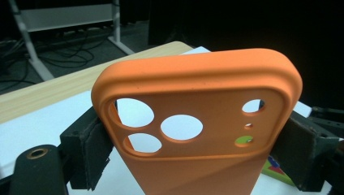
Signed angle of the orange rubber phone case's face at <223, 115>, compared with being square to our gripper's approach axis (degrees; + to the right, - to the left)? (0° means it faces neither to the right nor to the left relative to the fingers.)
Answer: -3
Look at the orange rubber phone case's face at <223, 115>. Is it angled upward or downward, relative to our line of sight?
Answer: down
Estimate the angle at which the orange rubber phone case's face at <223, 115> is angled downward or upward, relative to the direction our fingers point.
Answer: down by 21°
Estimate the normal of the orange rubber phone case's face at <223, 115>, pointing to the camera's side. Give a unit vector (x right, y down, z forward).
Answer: (-0.05, 0.62, -0.78)
